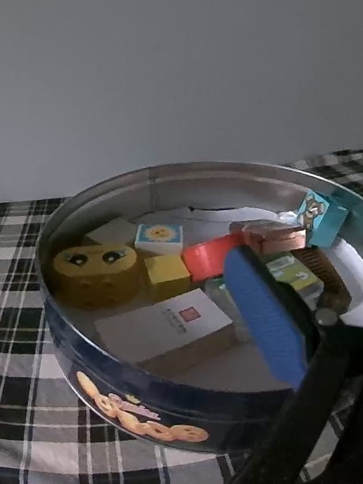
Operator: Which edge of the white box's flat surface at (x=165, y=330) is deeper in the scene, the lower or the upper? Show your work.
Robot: Normal (right, down, forward): [0.07, -0.82, -0.57]
Result: the upper edge
